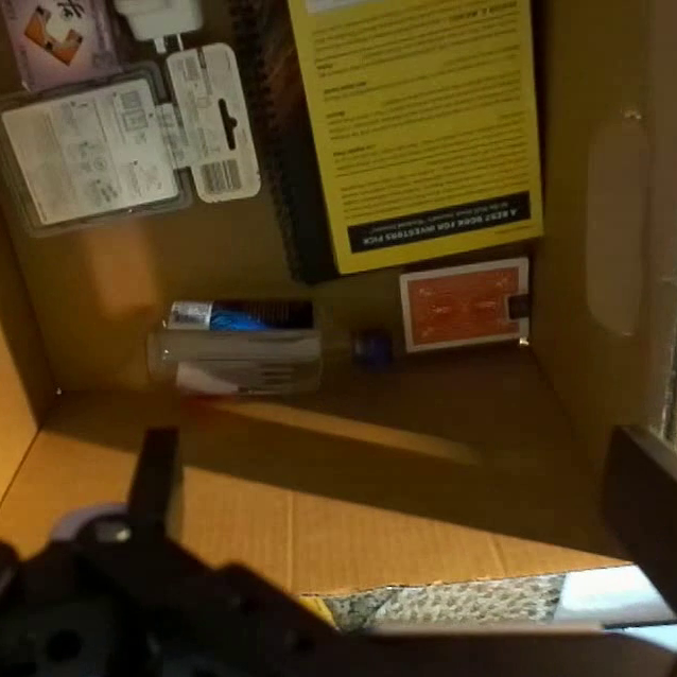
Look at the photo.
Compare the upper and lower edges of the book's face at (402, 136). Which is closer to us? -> upper
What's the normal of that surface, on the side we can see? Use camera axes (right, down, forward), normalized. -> [0.02, 0.43, -0.90]
